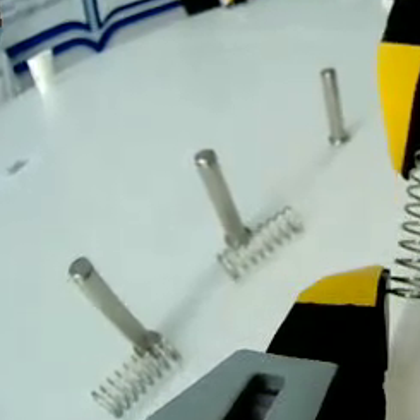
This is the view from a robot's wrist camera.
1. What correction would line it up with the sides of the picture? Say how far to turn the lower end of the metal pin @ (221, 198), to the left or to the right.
turn it left by 24°
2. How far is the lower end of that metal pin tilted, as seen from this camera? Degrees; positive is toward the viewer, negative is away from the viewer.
-35
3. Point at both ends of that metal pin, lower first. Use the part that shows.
(243, 245) and (201, 150)
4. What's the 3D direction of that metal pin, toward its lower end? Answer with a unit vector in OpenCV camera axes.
[0.35, 0.74, 0.57]
